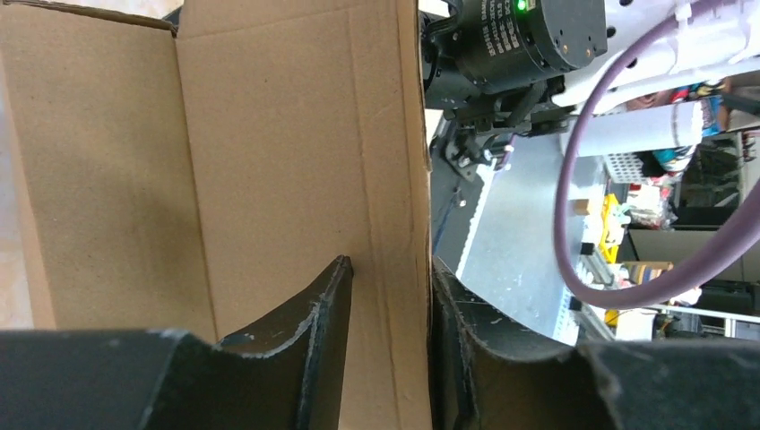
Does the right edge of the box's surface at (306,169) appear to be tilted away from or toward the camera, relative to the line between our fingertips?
toward

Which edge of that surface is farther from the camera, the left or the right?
left

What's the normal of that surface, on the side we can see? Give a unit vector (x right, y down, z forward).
(-0.50, 0.12, -0.86)

